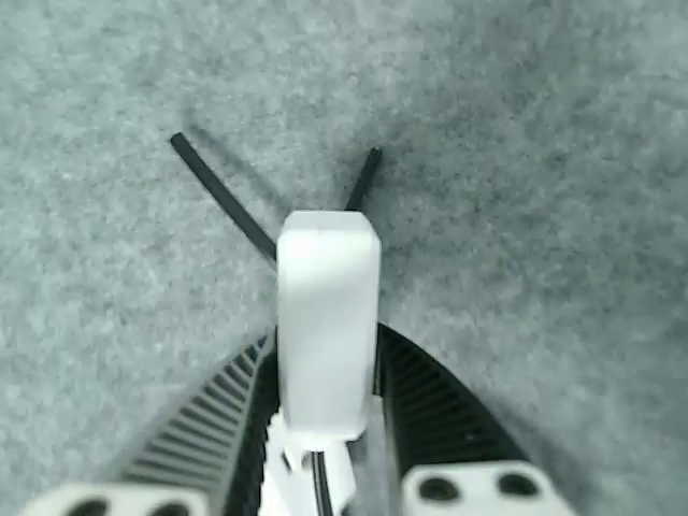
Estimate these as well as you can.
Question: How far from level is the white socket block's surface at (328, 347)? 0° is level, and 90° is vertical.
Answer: 12 degrees.

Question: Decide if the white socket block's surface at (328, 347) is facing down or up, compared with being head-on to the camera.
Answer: Down.

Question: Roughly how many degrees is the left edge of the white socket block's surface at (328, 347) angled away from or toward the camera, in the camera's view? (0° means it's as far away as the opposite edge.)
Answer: Away by 3 degrees.

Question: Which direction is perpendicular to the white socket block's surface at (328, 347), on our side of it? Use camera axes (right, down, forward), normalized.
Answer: [-0.02, 0.28, -0.96]

